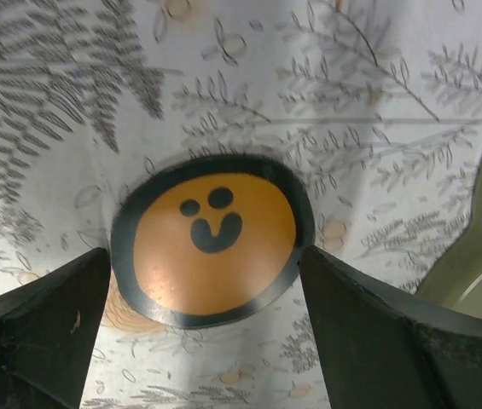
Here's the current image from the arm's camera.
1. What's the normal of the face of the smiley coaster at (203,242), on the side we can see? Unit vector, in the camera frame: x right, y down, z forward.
x=0.16, y=0.49, z=-0.86
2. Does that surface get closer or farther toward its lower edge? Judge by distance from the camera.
farther
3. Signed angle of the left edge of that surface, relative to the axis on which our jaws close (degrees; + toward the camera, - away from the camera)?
5
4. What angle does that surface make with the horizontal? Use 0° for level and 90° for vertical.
2 degrees
